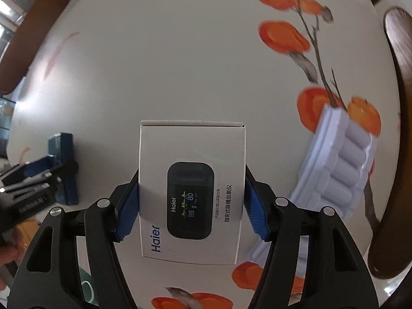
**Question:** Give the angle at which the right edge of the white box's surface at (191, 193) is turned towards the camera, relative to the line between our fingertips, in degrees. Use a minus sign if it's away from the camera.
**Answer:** 7

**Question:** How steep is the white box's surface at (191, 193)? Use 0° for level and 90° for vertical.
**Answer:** 5°

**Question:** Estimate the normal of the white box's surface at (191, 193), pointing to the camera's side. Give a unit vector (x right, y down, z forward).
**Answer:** [-0.04, -0.01, -1.00]

